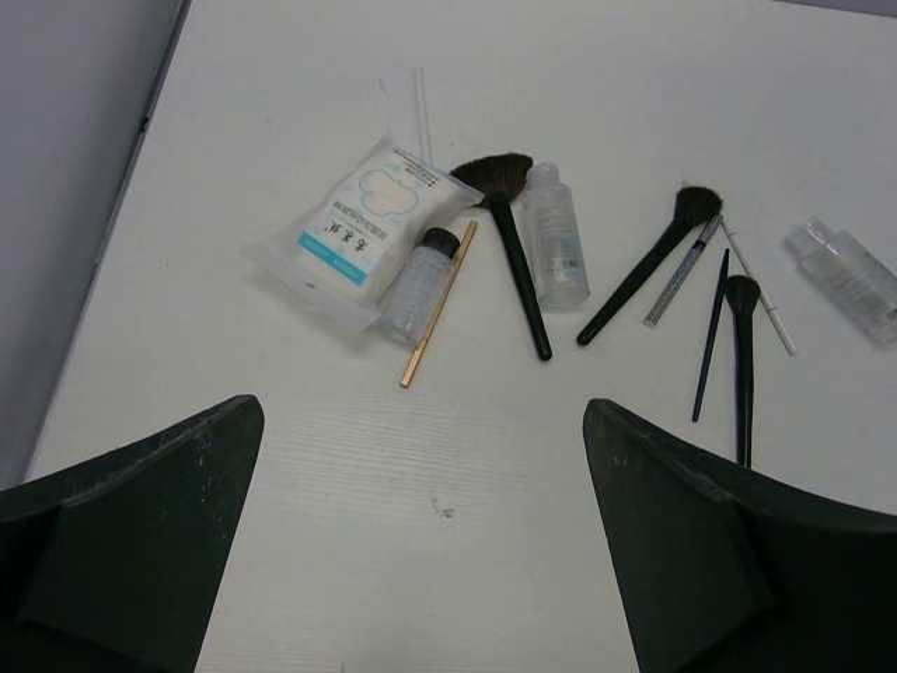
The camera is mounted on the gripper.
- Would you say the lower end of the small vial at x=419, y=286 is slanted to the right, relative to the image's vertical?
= Nope.
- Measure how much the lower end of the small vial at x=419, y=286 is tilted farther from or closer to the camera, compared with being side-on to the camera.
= Closer to the camera by 23°.
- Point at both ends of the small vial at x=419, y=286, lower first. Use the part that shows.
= x=394, y=341 and x=446, y=231
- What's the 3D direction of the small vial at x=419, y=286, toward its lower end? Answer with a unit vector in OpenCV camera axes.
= x=-0.38, y=0.87, z=-0.32
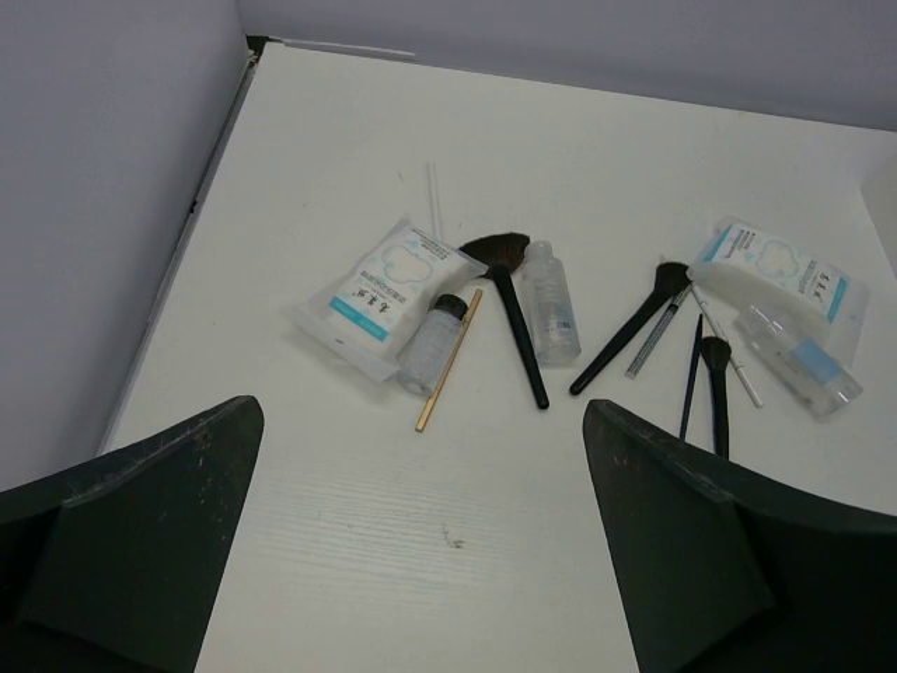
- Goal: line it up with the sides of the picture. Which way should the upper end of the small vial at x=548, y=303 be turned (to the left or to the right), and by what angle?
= Turn it to the right by 11°.
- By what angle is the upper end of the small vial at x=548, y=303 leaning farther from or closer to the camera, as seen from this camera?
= Farther from the camera by 32°.
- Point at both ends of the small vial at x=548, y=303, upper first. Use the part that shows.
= x=535, y=241 and x=560, y=364
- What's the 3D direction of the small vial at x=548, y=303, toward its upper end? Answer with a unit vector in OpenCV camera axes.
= x=-0.08, y=-0.87, z=0.49
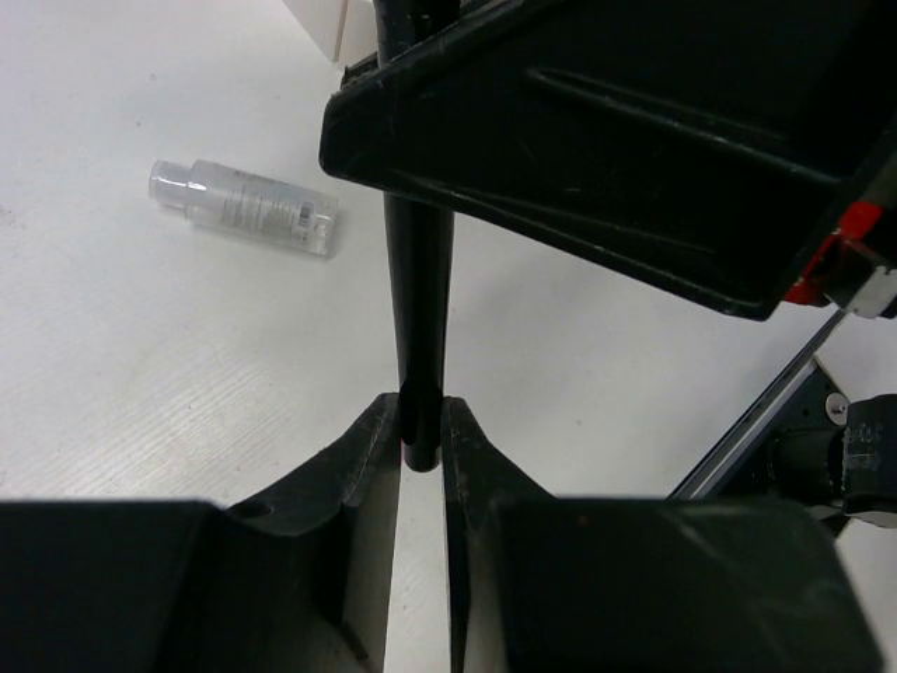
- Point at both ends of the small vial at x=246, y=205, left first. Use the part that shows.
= x=149, y=181 and x=333, y=226
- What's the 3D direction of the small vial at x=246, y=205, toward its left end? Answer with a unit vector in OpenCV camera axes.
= x=-0.96, y=-0.21, z=-0.19
